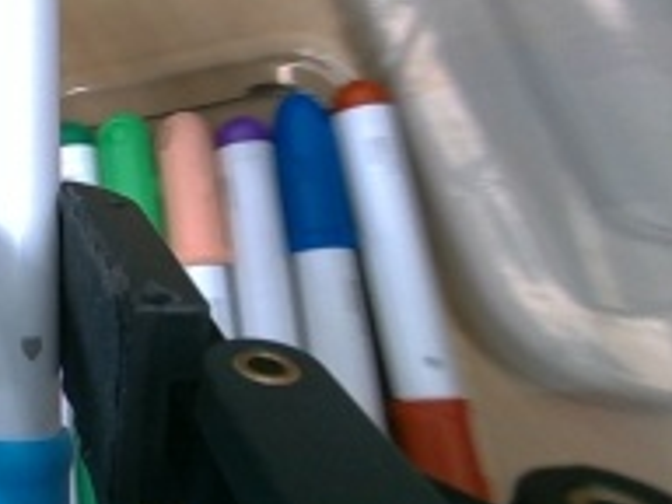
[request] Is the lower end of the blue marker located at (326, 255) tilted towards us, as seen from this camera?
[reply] yes
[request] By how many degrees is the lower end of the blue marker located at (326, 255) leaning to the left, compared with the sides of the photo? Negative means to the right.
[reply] -11
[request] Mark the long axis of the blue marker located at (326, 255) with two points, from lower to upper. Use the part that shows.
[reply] (358, 426) and (295, 94)
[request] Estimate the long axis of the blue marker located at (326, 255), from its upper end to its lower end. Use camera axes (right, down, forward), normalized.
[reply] x=0.16, y=0.97, z=-0.17
